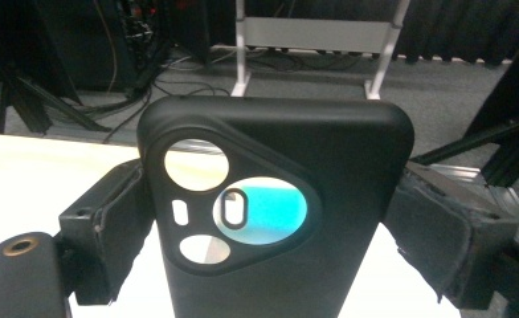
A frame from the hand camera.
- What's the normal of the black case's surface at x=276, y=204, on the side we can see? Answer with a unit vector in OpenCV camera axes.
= (0.05, 0.45, -0.89)
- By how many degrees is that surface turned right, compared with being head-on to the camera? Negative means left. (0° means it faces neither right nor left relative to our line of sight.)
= 7
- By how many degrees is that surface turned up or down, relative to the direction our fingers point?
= 9° down
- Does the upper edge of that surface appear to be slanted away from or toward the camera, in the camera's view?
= toward the camera
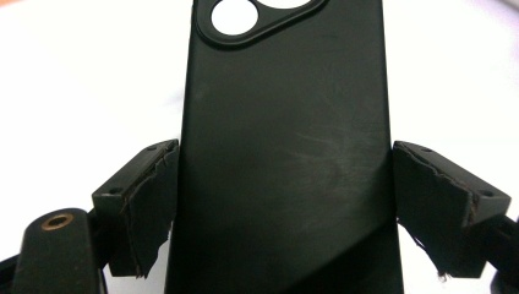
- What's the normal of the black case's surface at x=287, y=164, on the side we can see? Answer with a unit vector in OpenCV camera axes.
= (-0.09, -0.19, -0.98)
